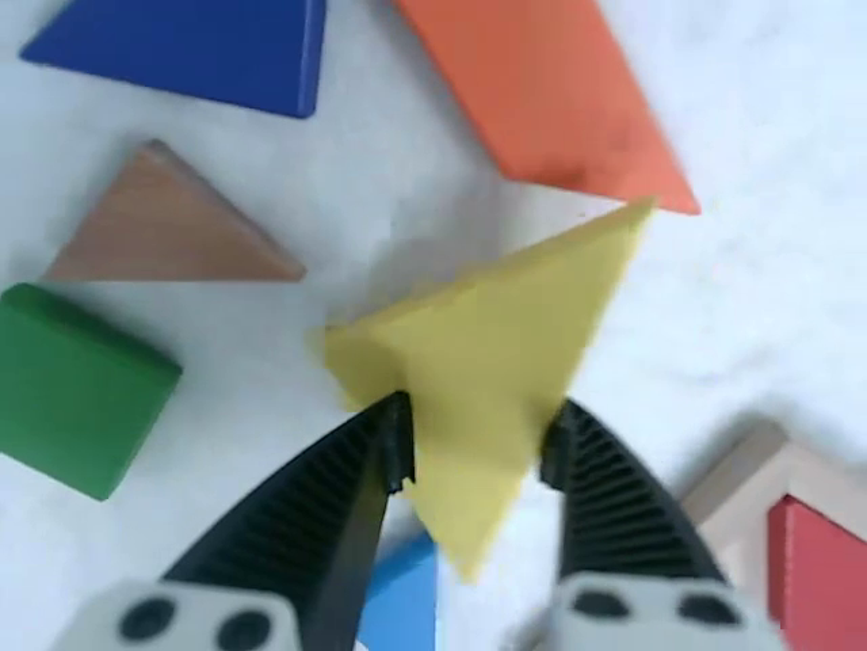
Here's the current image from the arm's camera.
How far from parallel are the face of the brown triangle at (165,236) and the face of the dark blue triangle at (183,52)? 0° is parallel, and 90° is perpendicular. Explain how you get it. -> Normal (right, down, forward): (-0.05, 0.51, -0.86)
Other normal: (-0.11, 0.49, -0.86)
Result: 3°
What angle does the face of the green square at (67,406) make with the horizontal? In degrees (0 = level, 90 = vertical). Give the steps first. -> Normal (right, down, forward): (-0.04, 0.49, -0.87)
Up: (-0.06, 0.50, -0.86)
Result: 1°
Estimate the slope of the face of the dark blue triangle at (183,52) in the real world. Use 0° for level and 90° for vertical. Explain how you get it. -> Normal (right, down, forward): (-0.11, 0.49, -0.86)
Up: (-0.06, 0.50, -0.86)
Result: 3°
